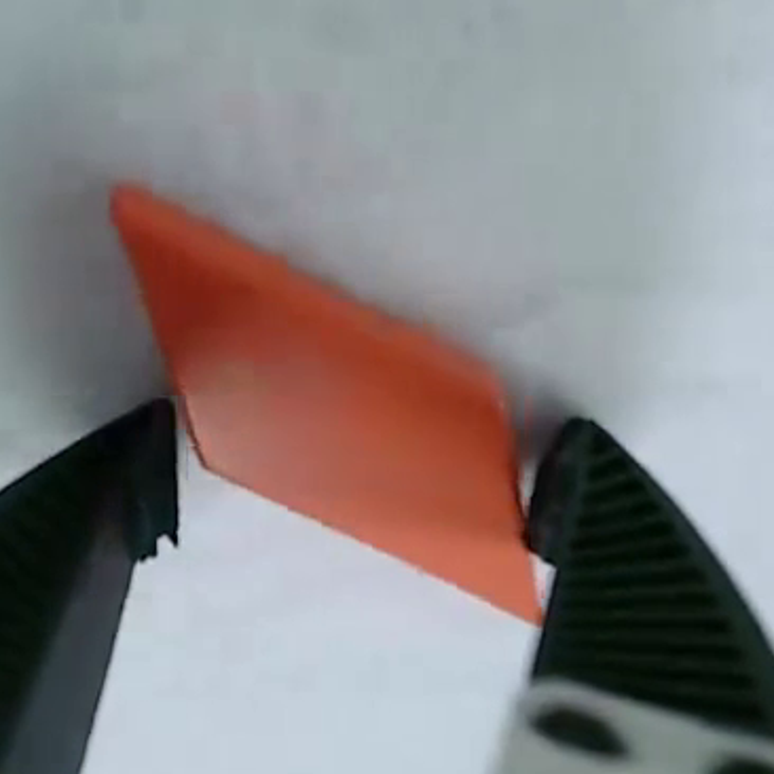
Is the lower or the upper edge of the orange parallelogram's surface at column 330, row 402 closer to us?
upper
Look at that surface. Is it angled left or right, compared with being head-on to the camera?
right
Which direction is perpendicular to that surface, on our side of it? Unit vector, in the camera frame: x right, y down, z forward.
[0.17, 0.55, -0.82]
